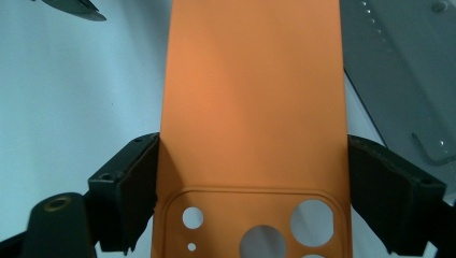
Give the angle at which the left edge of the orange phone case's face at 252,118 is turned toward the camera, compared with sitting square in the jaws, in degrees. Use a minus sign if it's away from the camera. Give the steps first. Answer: Normal (right, down, forward): x=-0.03, y=-0.18, z=-0.98
Line between the fingertips: x=1.00, y=0.01, z=0.01
Result: -2
